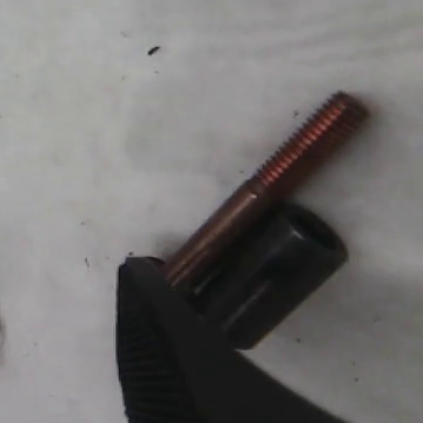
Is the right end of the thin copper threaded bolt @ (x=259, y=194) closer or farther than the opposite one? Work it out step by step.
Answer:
Ends: right (x=359, y=100); left (x=168, y=280)
Axis, left to right (right, down, forward): [0.66, -0.67, -0.35]
Result: Closer.
